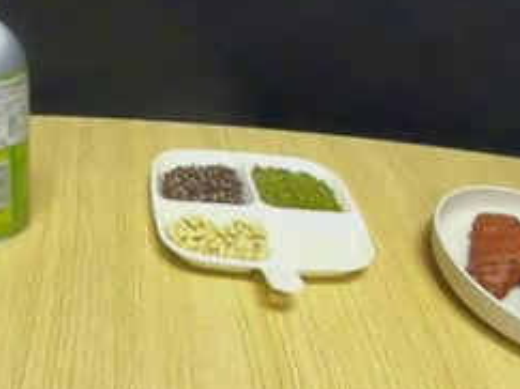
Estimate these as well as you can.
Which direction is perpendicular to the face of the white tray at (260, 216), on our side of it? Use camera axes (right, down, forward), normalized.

x=0.14, y=-0.85, z=-0.51

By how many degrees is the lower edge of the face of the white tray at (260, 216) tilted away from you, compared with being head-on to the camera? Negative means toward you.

-57

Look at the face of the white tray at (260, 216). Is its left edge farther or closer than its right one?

Closer.

